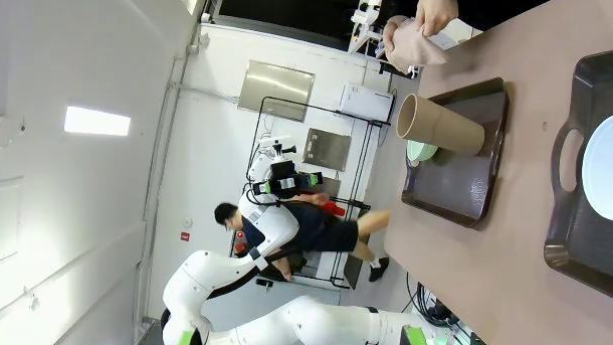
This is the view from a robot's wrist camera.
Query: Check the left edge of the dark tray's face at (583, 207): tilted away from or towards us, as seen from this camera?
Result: away from us
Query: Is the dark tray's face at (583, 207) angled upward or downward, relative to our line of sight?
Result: upward
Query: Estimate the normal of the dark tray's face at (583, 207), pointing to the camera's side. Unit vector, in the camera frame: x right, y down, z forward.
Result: [-0.97, -0.21, -0.09]
